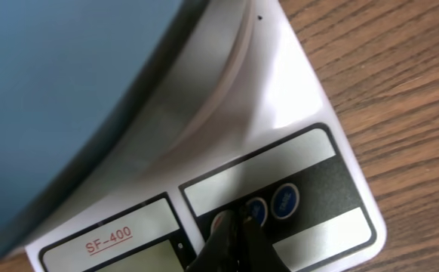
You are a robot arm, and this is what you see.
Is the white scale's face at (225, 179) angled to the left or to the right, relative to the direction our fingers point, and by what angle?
left by 5°
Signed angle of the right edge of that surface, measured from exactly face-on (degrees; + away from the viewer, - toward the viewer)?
-8
